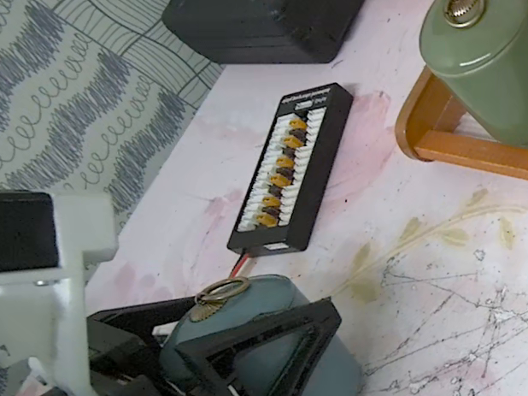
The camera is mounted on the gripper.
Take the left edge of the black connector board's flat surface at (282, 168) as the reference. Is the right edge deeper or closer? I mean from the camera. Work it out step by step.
Normal (right, down, forward): [-0.74, -0.46, -0.49]
Result: Closer

